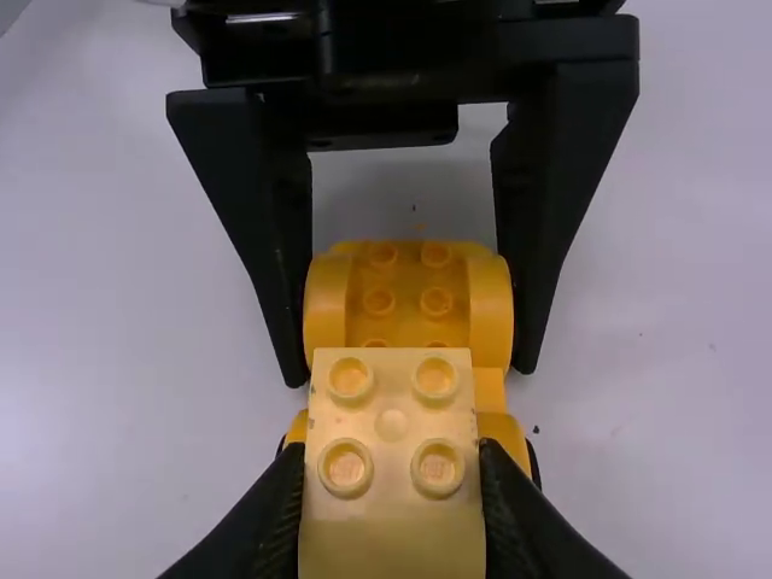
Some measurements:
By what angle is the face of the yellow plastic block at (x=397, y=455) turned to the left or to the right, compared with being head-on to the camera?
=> Left by 2 degrees.
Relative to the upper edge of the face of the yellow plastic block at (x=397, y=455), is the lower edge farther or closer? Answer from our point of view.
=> Closer.
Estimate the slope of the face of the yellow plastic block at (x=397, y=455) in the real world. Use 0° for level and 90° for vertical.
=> 1 degree.
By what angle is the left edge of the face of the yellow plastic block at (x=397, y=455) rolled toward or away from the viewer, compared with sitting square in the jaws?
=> Away by 2 degrees.
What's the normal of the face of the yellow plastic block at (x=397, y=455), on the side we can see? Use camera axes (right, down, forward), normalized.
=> x=-0.05, y=-0.52, z=-0.85
